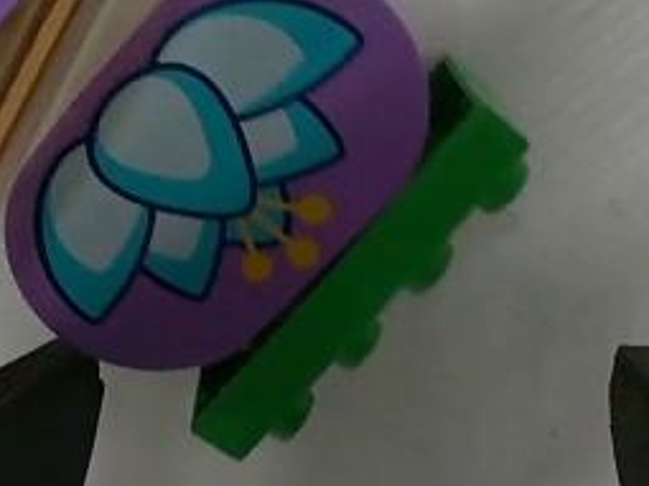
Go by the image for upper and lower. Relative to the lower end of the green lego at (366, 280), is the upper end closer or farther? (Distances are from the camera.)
closer
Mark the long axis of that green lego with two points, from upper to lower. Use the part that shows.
(514, 112) and (216, 450)
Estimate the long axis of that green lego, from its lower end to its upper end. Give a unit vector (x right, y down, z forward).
(0.62, -0.72, -0.31)
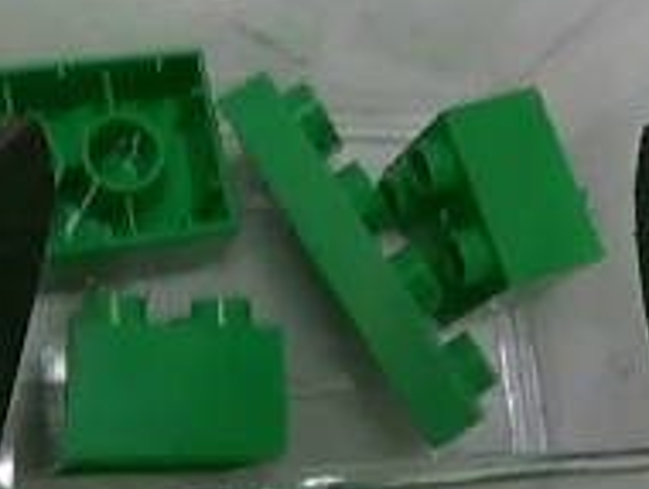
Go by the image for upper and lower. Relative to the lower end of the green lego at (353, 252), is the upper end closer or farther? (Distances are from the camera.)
farther
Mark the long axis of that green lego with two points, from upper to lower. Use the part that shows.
(252, 77) and (459, 433)
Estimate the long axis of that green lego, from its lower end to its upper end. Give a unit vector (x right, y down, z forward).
(-0.50, -0.85, 0.16)
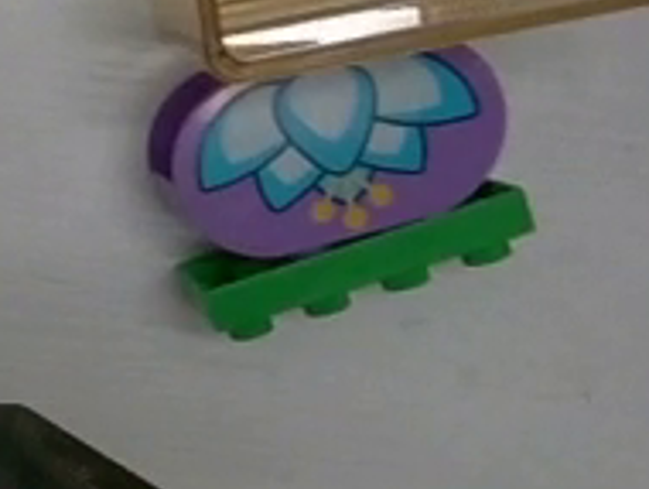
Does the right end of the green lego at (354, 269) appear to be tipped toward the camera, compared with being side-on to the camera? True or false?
false
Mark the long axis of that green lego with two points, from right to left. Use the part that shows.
(533, 218) and (193, 315)
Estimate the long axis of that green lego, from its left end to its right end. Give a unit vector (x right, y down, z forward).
(0.94, -0.30, 0.17)
